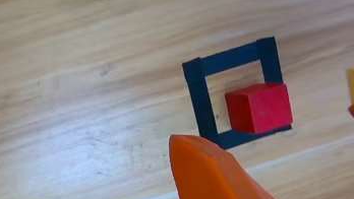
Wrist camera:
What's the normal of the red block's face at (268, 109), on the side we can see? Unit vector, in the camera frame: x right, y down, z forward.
(0.41, 0.05, -0.91)
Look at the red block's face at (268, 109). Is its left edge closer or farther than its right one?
closer
